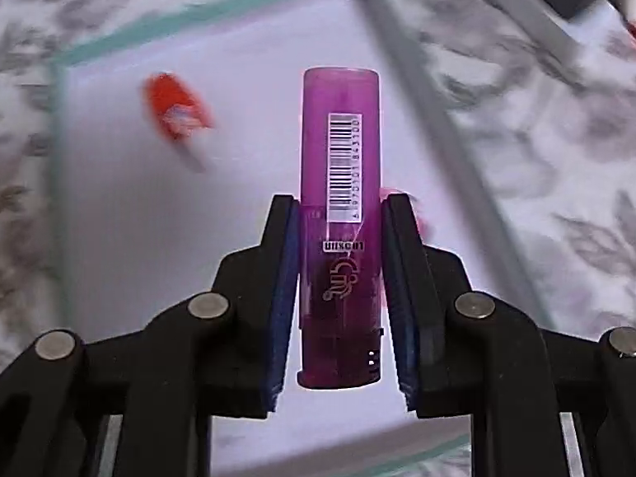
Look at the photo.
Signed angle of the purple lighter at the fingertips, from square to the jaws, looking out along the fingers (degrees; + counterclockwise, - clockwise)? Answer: -1
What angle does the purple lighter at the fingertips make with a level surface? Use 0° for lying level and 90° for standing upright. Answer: 20°.
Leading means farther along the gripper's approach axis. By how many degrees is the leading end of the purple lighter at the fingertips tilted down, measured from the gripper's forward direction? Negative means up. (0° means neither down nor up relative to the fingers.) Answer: -59
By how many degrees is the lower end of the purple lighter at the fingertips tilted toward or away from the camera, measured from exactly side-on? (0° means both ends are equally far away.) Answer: 1° away.
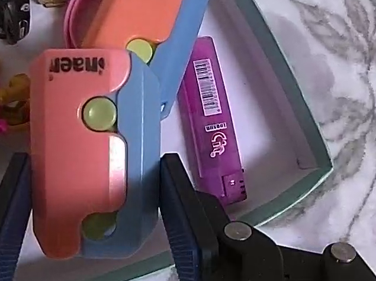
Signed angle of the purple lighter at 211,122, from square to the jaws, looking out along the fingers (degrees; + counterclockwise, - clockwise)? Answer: 7
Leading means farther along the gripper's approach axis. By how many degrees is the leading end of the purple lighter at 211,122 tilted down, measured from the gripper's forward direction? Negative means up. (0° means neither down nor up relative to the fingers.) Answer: -58
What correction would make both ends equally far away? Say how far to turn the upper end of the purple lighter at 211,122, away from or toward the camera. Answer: Turn it 6° toward the camera.
